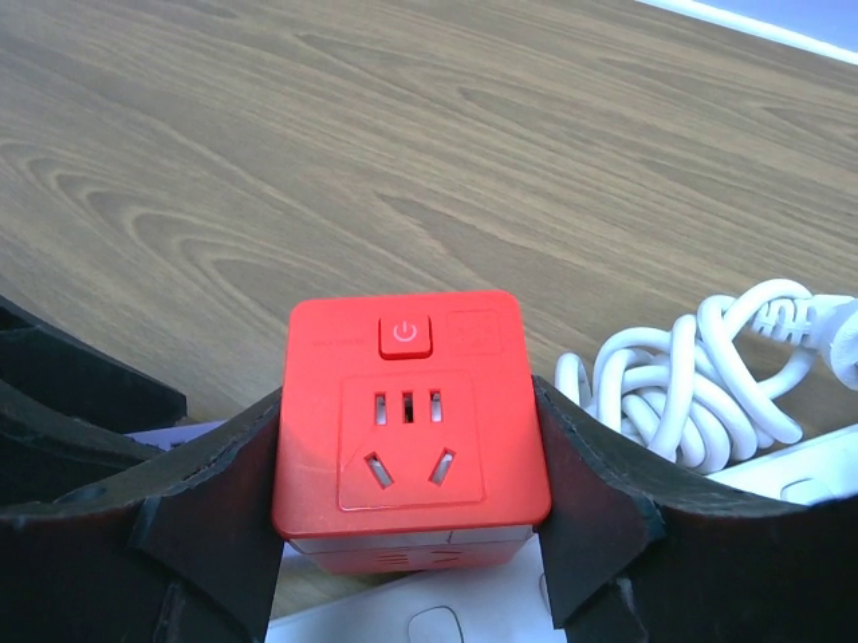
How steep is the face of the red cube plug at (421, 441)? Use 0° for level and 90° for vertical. 7°
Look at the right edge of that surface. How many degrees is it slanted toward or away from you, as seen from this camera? 1° toward me
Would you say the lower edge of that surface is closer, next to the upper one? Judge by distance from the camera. Yes
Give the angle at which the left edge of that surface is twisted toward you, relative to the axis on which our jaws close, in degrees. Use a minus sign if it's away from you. 0
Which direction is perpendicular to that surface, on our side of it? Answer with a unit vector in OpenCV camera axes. (-0.01, -0.42, -0.91)
